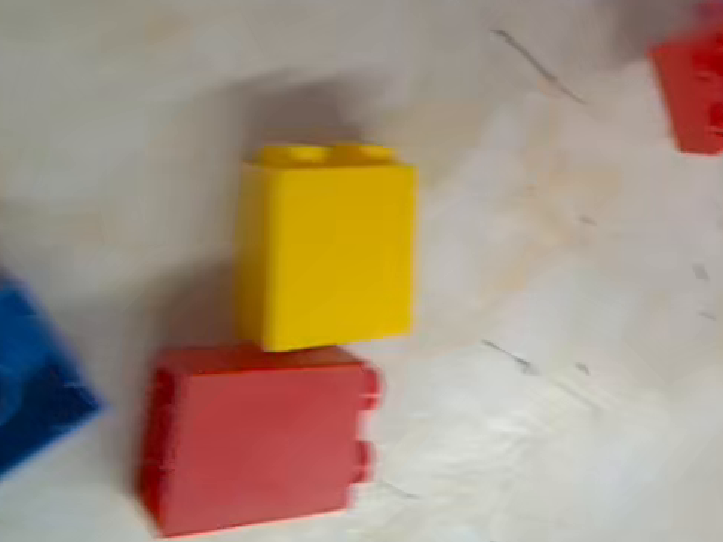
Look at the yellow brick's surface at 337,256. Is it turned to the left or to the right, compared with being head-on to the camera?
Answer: to the right
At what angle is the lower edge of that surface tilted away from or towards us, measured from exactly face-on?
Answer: 8 deg away from us
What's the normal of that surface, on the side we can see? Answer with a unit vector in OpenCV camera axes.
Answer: (0.30, 0.14, -0.94)
